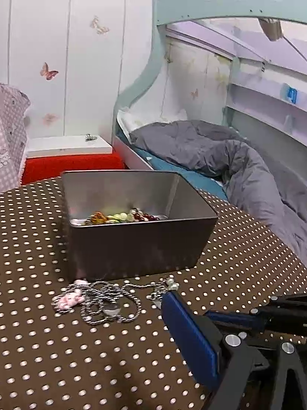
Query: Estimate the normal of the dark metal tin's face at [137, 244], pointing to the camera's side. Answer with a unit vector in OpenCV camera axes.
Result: (0.40, 0.55, -0.73)
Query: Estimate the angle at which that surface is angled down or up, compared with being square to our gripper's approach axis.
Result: Down by 24 degrees
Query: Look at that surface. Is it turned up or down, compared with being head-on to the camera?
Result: Down
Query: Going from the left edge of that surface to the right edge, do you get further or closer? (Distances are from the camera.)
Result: Further
